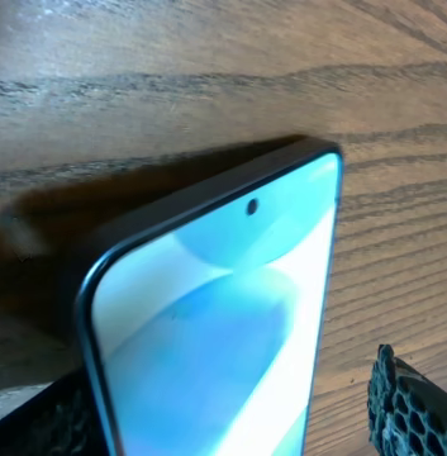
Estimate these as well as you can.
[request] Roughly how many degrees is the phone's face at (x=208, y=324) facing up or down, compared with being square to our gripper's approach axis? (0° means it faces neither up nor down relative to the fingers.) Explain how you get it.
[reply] Normal (right, down, forward): [0.64, 0.34, -0.69]
Fingers: [0.07, -0.44, 0.90]
Result: Down by 1°
